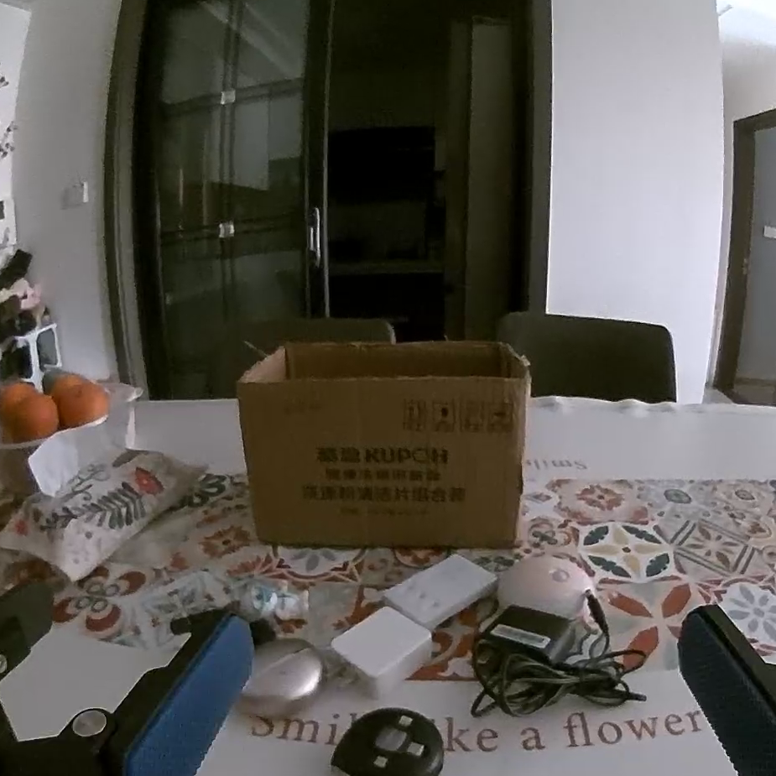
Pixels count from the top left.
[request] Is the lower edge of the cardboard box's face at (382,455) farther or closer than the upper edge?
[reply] Farther.
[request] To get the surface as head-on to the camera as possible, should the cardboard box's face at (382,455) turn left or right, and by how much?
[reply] Turn it right by 6°.
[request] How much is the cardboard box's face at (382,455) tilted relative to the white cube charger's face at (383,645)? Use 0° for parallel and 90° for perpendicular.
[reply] 89°.
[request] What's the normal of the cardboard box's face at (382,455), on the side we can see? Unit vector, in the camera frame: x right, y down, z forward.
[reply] [-0.09, 0.29, -0.95]
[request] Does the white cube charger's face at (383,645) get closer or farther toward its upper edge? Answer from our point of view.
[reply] Farther.
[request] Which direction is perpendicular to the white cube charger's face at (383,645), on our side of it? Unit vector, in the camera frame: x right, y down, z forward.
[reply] [-0.05, -0.96, -0.28]
